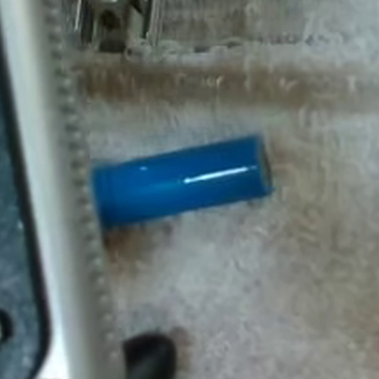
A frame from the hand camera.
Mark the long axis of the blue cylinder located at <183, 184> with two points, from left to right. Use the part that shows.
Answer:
<97, 202> and <268, 166>
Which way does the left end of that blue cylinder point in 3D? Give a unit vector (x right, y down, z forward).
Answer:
(-0.94, 0.19, 0.29)
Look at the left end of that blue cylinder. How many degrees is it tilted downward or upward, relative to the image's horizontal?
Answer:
Downward by 12 degrees.
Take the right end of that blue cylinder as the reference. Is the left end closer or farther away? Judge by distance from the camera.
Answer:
Farther away.
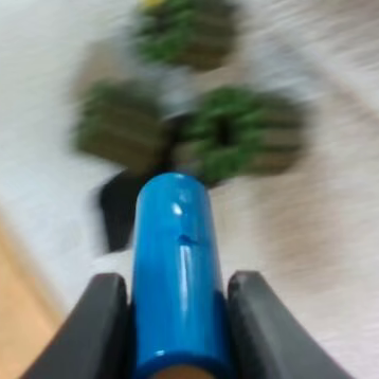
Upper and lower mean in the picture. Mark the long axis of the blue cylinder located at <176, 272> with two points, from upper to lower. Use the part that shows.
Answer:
<171, 173> and <180, 378>
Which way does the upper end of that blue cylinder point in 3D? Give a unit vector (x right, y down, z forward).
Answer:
(-0.04, -0.49, 0.87)
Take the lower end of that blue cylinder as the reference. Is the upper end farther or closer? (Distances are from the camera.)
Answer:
Farther.
